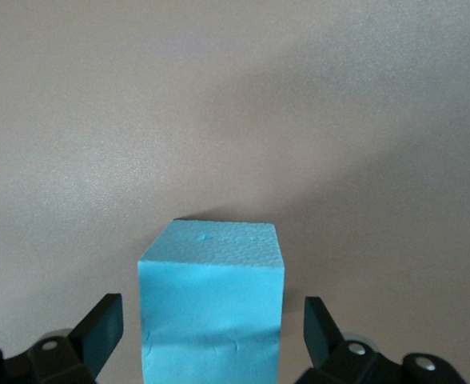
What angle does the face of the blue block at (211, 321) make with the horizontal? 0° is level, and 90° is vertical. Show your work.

Normal (right, down, forward): [-0.05, 0.18, -0.98]
Up: [-0.04, 0.20, -0.98]
Result: 1°

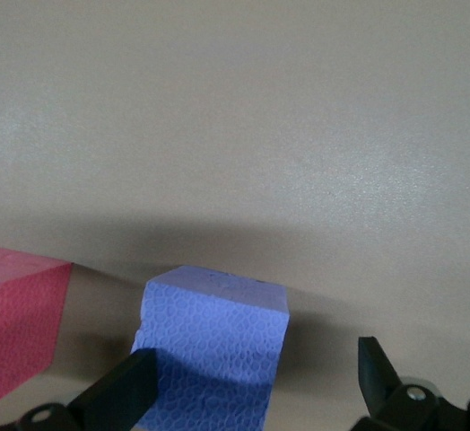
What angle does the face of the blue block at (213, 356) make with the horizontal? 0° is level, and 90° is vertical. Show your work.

Normal (right, down, forward): [-0.16, -0.08, -0.98]
Up: [-0.11, 0.01, -0.99]
Result: 6°

